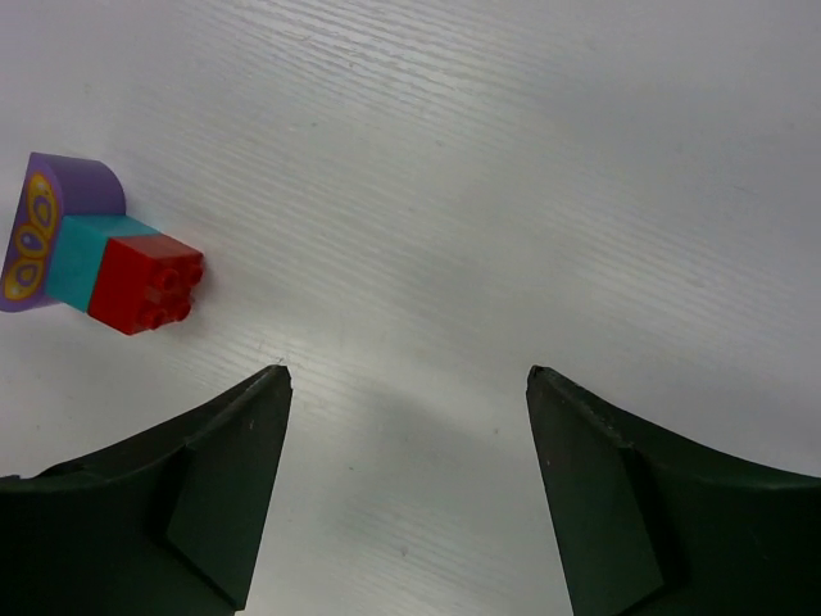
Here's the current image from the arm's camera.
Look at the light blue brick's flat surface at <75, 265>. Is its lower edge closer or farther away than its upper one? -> Farther away.
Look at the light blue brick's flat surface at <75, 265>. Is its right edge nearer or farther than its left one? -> Nearer.
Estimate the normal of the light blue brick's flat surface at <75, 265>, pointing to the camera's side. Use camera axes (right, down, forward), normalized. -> (-0.15, 0.17, -0.97)
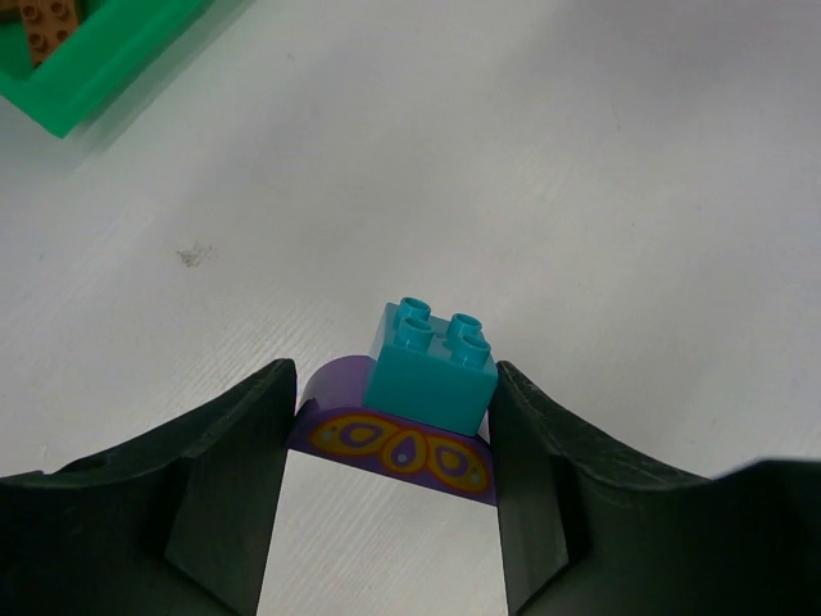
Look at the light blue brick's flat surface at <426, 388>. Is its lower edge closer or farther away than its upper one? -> Farther away.
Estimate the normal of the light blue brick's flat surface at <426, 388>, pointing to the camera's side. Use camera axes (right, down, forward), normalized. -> (-0.01, 0.30, -0.95)
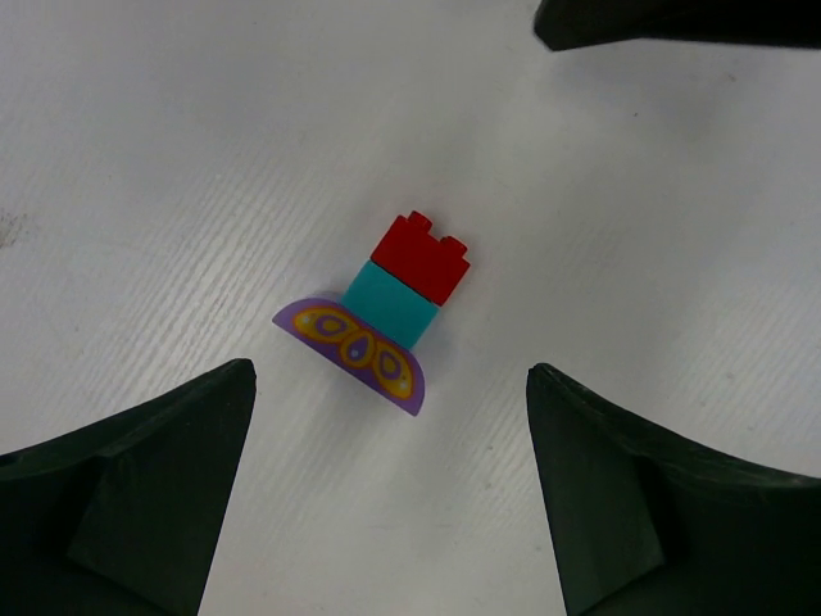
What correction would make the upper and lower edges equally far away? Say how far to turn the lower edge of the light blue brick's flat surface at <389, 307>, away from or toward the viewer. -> Turn it toward the viewer by 6 degrees.
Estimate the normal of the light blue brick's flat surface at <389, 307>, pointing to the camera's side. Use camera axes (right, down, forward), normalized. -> (0.06, 0.10, -0.99)
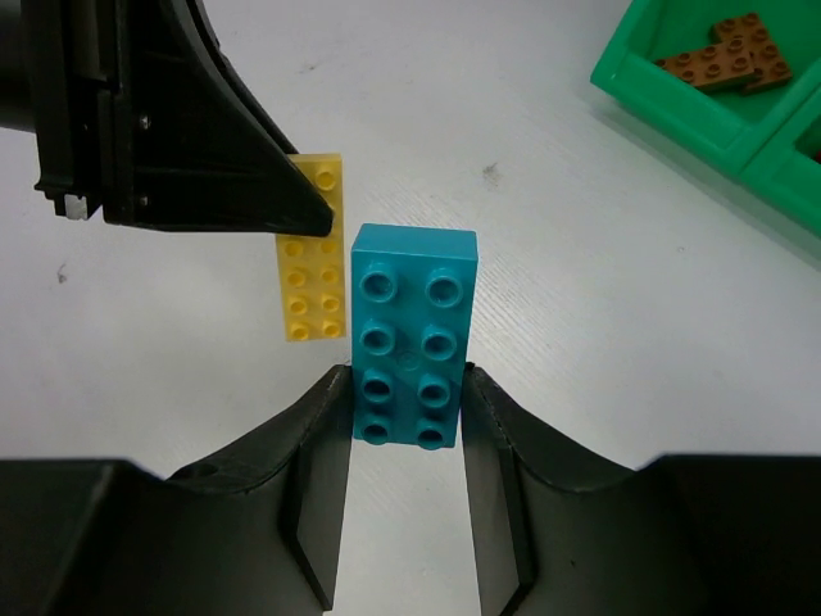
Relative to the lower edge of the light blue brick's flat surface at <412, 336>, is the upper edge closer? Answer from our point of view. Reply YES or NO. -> YES
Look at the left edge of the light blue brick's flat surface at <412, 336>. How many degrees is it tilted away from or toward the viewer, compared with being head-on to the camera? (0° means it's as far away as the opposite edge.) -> Away by 5 degrees.
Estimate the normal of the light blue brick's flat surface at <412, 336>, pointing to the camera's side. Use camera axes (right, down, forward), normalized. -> (-0.08, 0.40, -0.91)
